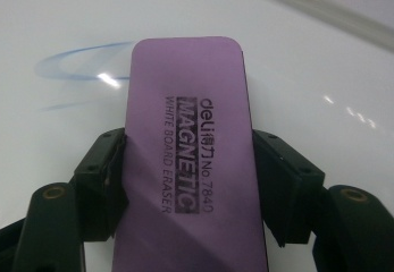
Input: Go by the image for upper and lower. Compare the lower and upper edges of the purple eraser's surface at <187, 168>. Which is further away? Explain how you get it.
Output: Normal (right, down, forward): x=0.05, y=-0.33, z=-0.94
Result: upper
